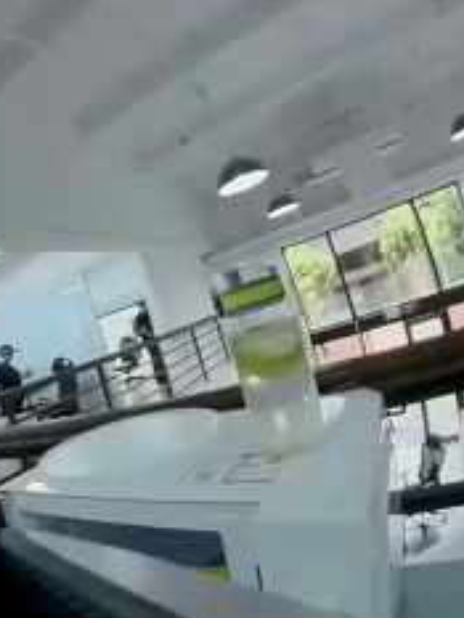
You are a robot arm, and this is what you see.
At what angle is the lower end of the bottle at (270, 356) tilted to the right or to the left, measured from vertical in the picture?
Right by 19 degrees.
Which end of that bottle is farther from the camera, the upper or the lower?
Lower.
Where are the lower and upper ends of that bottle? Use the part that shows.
(298, 448) and (238, 268)
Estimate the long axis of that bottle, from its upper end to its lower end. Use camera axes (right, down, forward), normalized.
[0.35, 0.93, 0.07]
